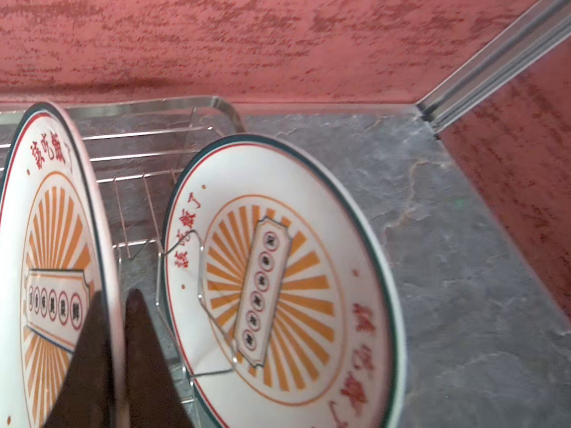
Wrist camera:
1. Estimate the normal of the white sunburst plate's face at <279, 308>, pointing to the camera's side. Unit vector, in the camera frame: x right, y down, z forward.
x=-0.63, y=0.01, z=-0.78
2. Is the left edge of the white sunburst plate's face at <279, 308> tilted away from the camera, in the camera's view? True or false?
True
